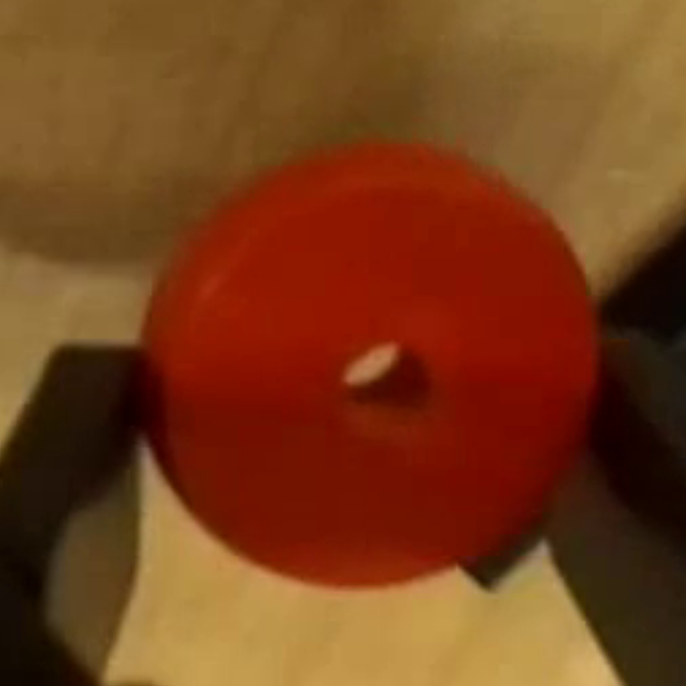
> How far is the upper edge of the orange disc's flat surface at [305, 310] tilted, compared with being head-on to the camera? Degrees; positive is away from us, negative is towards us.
-15
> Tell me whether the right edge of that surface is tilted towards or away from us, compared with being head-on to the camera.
Away from us.
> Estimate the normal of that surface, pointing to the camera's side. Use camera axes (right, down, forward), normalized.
[0.25, 0.27, -0.93]
